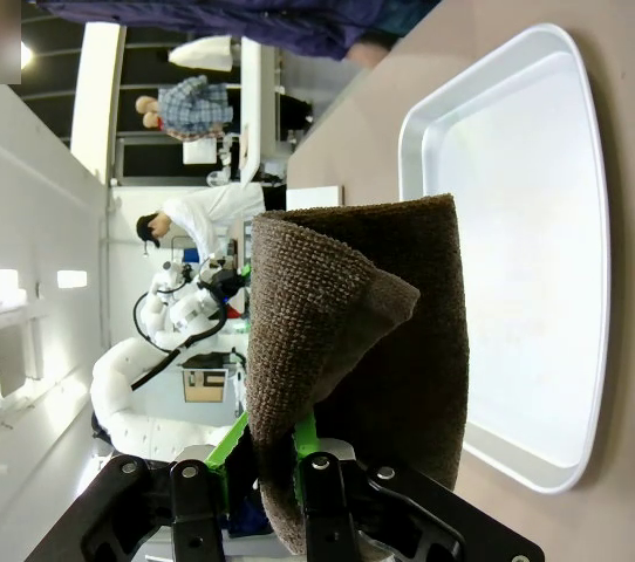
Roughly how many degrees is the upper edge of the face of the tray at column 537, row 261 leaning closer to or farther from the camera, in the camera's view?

farther by 1 degree

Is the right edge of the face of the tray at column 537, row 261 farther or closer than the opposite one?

closer

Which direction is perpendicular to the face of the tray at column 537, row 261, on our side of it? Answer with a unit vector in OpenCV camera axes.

(-0.96, 0.01, -0.28)

